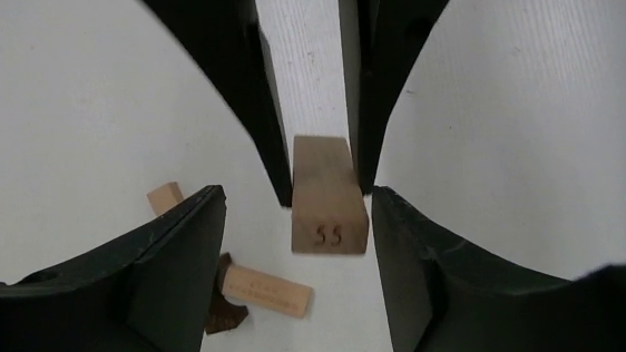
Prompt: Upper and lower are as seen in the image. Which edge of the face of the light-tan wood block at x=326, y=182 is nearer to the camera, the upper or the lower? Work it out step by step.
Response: Normal (right, down, forward): [0.05, -0.89, -0.45]
Result: the lower edge

